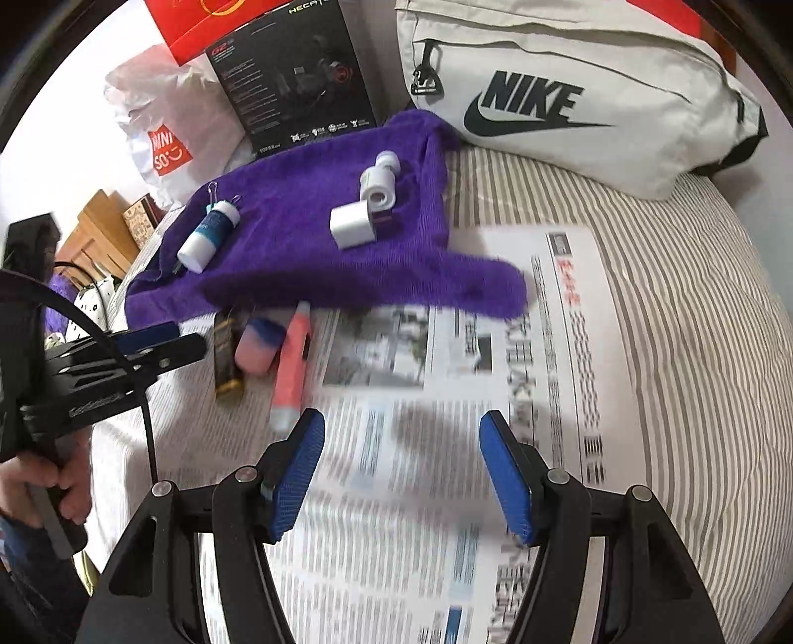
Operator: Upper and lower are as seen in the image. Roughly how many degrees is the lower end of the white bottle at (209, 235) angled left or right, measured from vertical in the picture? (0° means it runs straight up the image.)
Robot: left by 38°
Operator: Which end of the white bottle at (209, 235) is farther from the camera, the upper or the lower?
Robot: the upper end
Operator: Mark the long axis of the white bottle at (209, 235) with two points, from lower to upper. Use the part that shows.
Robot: (186, 267) and (234, 205)
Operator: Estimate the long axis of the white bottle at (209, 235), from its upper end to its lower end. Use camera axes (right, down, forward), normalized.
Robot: [-0.33, 0.83, -0.44]
